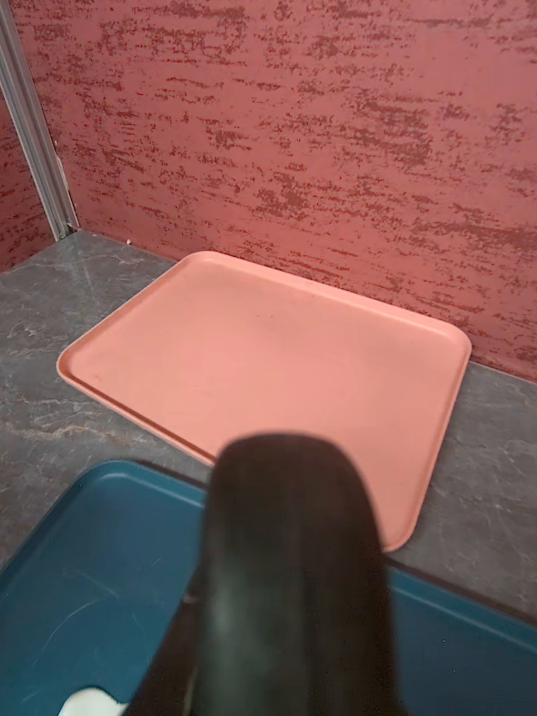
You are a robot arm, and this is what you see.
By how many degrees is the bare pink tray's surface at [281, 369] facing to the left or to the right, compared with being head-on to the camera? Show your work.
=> Normal (right, down, forward): x=-0.04, y=-0.73, z=-0.69
Result: to the left by 1°
